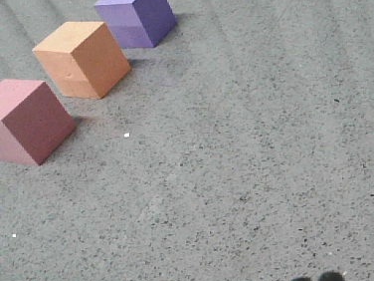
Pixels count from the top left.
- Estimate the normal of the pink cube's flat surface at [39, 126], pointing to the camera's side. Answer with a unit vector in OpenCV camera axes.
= x=0.75, y=0.12, z=-0.65
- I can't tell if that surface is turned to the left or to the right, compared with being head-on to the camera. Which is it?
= To the right.
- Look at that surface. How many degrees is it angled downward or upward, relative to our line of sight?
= 7° downward.
